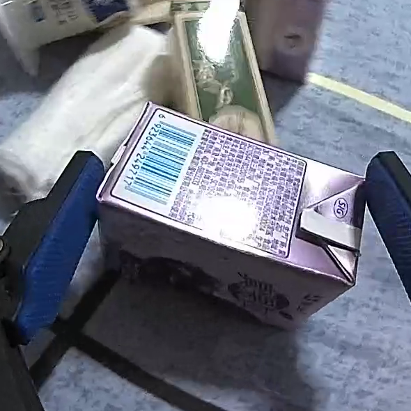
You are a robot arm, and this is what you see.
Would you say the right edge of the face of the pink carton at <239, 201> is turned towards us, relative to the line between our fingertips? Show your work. Normal (right, down, forward): [0.19, -0.25, -0.95]
Line between the fingertips: [1.00, 0.01, -0.05]
Result: No.
